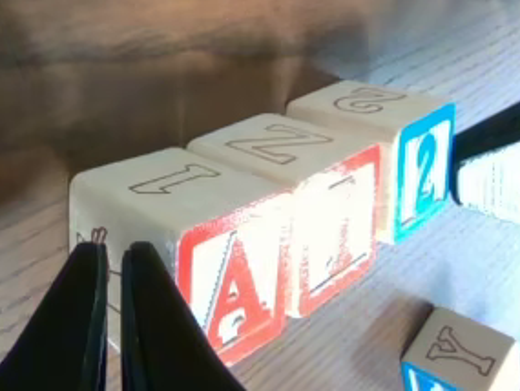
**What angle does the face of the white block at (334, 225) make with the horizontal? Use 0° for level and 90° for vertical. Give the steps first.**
Normal (right, down, forward): x=0.77, y=0.30, z=-0.56
Up: x=0.78, y=0.29, z=-0.56
Result: 0 deg

